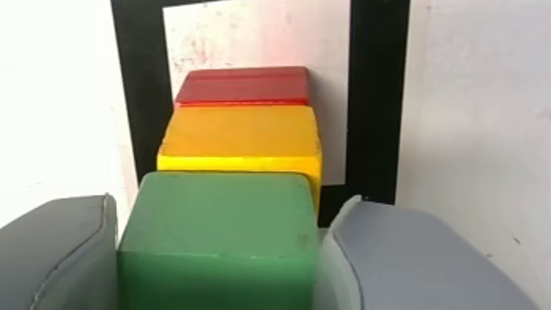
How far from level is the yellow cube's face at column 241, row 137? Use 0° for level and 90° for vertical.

88 degrees

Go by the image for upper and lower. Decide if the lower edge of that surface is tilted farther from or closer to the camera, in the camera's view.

Closer

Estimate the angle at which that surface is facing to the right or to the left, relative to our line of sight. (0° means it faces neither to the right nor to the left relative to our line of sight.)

Left by 3 degrees

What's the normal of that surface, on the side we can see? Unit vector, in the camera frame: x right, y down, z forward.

[0.01, -0.94, -0.35]

